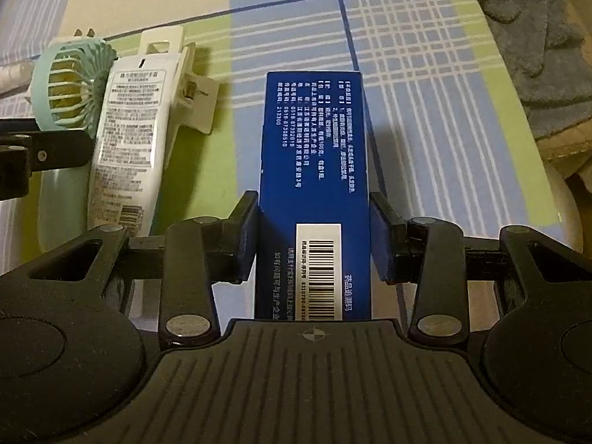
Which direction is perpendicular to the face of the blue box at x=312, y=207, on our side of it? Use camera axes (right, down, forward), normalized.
x=-0.03, y=-0.25, z=-0.97

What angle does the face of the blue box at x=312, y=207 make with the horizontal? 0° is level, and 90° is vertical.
6 degrees.

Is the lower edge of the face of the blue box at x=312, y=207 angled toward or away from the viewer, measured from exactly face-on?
Toward the viewer.

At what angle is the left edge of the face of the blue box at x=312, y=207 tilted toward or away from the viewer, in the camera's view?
0 degrees.

